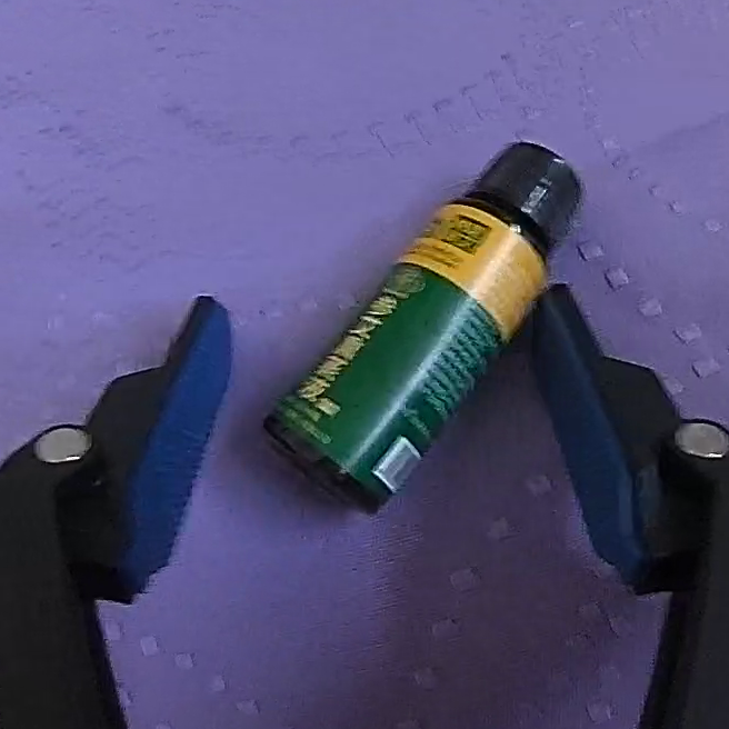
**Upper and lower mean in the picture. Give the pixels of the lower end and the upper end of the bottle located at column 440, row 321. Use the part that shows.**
column 316, row 479 and column 557, row 156

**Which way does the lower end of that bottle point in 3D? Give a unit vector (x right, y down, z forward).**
x=-0.60, y=0.76, z=-0.25

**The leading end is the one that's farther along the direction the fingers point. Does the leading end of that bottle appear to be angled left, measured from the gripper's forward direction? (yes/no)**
No.

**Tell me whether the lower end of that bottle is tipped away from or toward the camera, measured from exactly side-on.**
Toward.

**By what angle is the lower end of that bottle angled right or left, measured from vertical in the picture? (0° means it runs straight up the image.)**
Left by 37 degrees.

